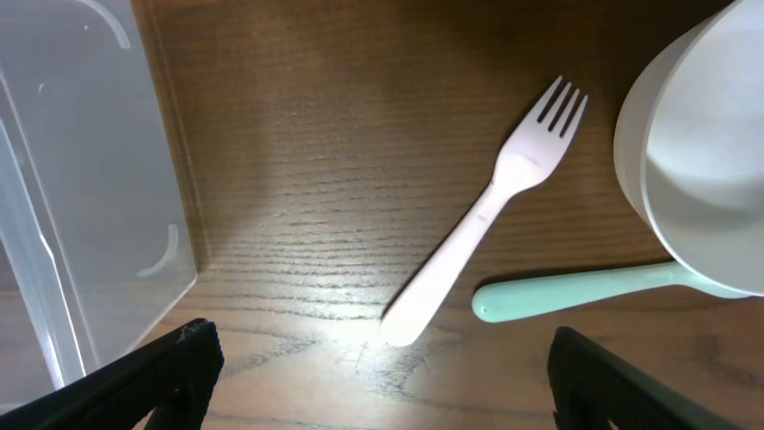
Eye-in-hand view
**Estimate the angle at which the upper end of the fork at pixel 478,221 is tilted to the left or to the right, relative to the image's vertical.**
37 degrees to the right.

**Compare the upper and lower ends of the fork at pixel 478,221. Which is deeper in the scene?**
The lower end.

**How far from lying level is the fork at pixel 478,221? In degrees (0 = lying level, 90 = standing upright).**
3 degrees.

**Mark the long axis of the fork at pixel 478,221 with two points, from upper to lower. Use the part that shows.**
579,87 and 386,341

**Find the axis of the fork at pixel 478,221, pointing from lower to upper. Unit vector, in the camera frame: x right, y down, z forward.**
[0.52, -0.79, -0.33]

